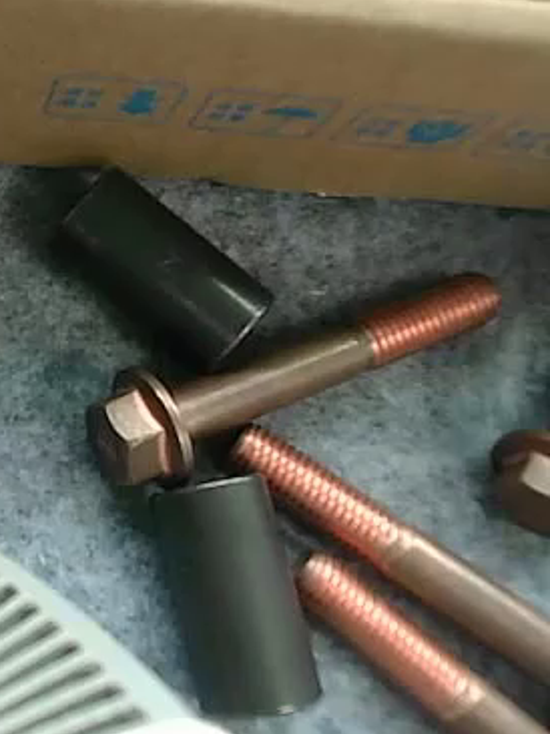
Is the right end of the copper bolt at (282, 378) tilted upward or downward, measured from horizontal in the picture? up
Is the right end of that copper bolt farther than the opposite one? yep
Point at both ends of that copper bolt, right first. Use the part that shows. (498, 293) and (96, 450)
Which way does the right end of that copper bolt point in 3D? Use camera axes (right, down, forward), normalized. (0.78, -0.33, 0.53)
